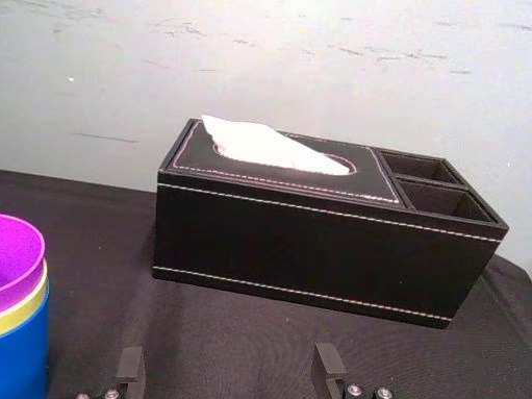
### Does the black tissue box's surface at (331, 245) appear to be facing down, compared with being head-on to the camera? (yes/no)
Yes

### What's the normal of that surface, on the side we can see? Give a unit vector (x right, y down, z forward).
[-0.03, 0.46, -0.89]

